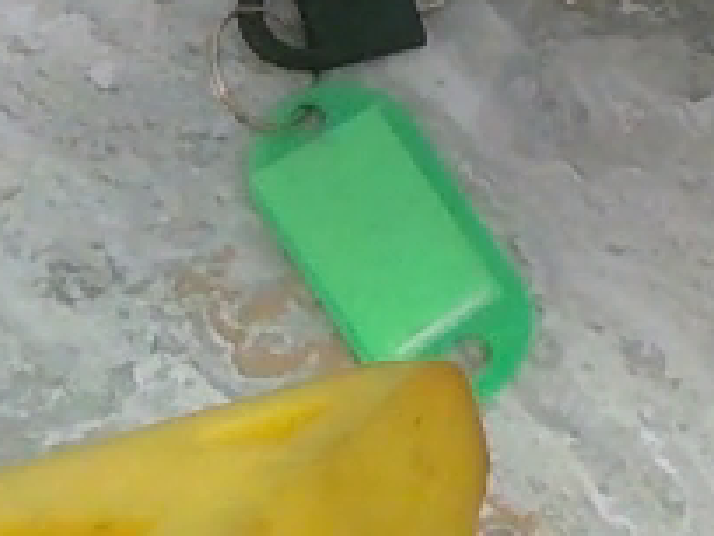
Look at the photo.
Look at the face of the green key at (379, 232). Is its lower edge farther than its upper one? no
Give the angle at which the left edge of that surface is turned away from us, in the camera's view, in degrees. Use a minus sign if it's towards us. -6
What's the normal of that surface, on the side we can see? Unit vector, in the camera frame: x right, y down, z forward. (0.10, -0.14, -0.98)
